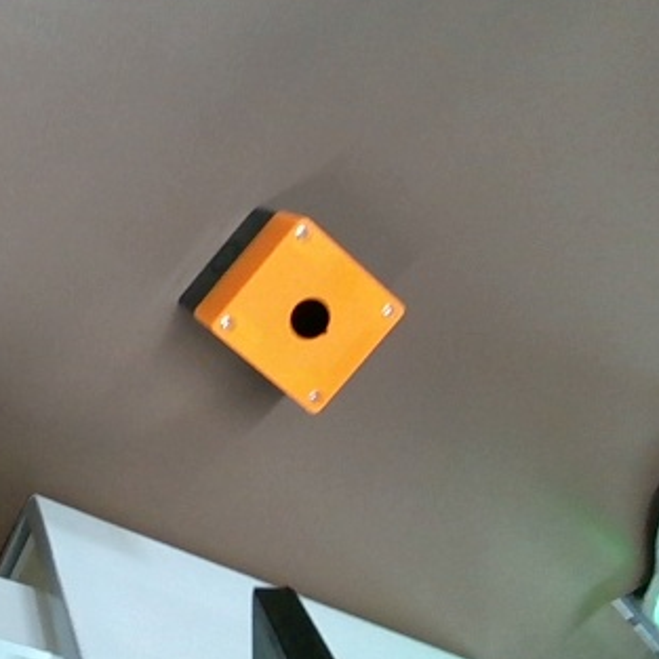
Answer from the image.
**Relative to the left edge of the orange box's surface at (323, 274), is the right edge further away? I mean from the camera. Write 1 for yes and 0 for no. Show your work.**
Normal (right, down, forward): x=0.43, y=0.23, z=-0.87
Result: 1

